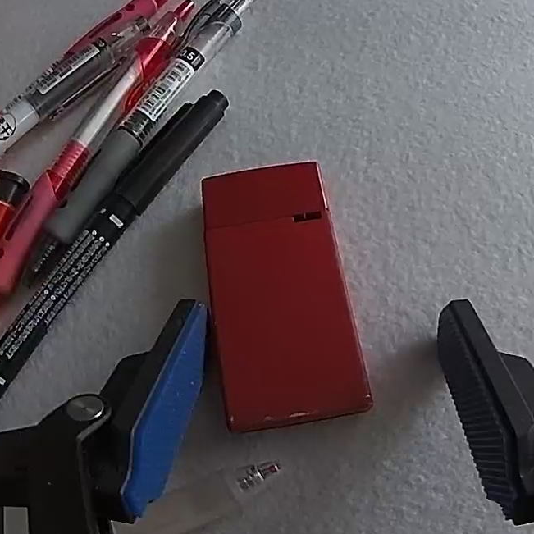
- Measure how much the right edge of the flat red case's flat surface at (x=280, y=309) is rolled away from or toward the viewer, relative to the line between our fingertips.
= away from the viewer by 2°
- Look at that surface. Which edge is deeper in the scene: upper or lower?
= the upper edge
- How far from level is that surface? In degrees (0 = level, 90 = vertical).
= 3°
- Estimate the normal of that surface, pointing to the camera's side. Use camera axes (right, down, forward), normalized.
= (-0.06, -0.38, -0.92)
